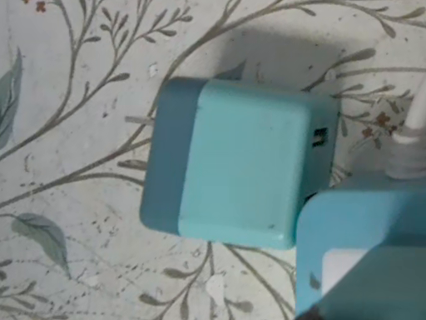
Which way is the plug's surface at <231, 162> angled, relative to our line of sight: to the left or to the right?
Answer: left
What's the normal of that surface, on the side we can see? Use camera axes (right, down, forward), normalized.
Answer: [-0.50, 0.10, -0.86]
